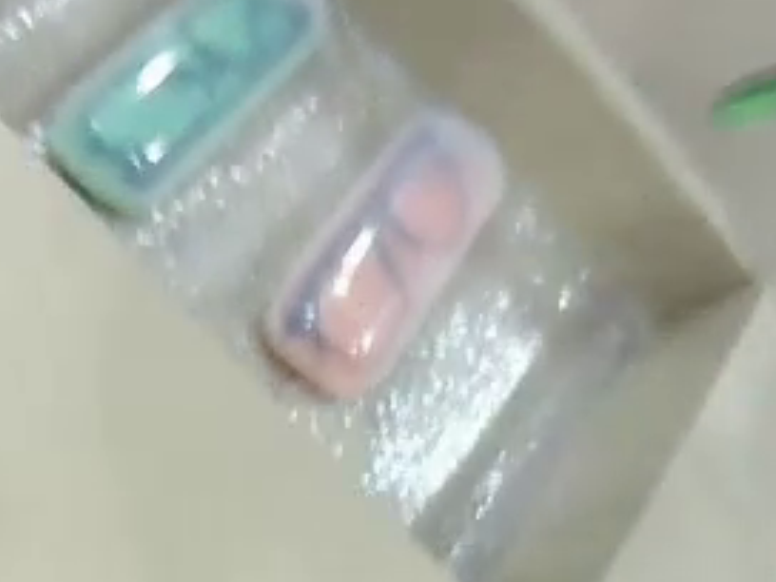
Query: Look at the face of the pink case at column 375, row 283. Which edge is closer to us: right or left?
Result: the left edge
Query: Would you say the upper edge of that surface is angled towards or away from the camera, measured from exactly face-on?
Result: away
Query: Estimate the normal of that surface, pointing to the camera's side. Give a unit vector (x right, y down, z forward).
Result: [0.48, -0.30, -0.82]
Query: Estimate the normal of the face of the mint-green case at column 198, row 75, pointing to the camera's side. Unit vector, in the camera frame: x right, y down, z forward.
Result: [0.44, -0.33, -0.84]
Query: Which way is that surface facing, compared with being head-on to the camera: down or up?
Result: up
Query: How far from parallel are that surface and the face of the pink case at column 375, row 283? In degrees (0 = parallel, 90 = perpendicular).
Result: 3°
